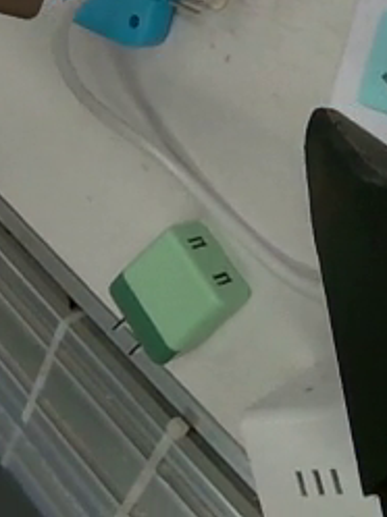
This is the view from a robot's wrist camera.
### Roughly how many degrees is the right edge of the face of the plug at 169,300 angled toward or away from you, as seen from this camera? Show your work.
Normal (right, down, forward): [-0.51, 0.12, -0.85]
Result: 33 degrees toward.

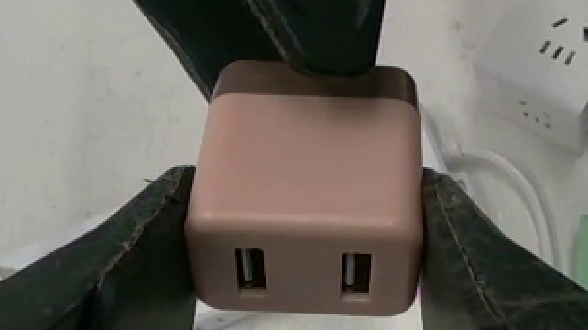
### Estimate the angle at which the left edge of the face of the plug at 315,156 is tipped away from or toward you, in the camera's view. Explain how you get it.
Normal (right, down, forward): [-0.02, -0.64, -0.76]
Result: 0 degrees.

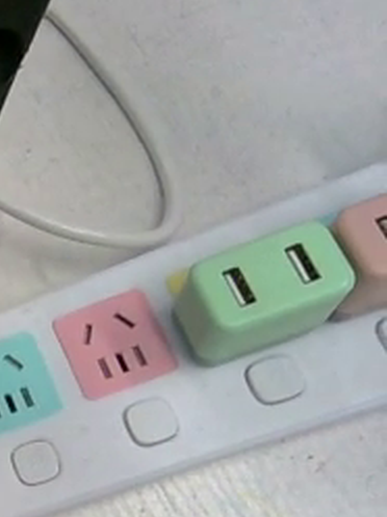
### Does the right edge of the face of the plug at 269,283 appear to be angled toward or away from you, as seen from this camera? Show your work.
Normal (right, down, forward): [0.14, -0.34, -0.93]
Result: Away.

